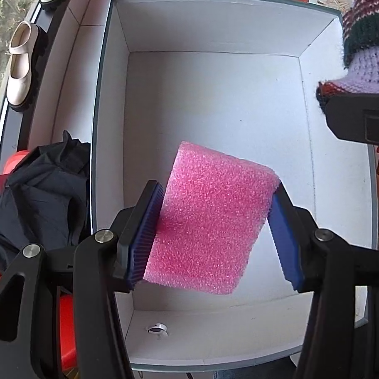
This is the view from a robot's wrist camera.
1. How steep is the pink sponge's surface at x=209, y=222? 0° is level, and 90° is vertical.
10°
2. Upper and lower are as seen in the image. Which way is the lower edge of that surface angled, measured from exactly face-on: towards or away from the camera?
away
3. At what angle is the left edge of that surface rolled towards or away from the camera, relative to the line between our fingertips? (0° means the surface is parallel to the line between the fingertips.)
towards by 4°
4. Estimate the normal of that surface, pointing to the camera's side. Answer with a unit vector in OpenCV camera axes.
x=-0.01, y=0.21, z=-0.98
